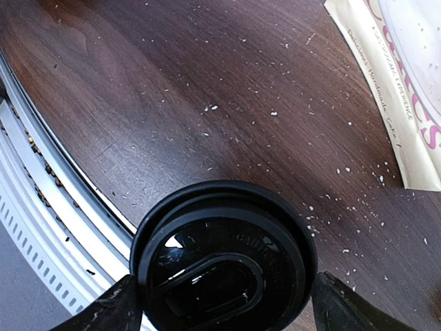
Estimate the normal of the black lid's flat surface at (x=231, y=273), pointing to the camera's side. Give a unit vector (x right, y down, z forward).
(-0.05, 0.00, -1.00)

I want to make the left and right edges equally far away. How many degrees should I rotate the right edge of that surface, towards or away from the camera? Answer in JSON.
{"turn": "none", "degrees": 0}

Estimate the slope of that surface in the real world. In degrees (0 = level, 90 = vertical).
2 deg

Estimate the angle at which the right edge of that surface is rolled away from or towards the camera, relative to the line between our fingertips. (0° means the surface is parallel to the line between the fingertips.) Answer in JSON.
{"direction": "towards", "degrees": 2}

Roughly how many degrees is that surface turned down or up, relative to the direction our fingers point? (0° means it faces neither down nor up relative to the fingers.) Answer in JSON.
{"direction": "up", "degrees": 24}

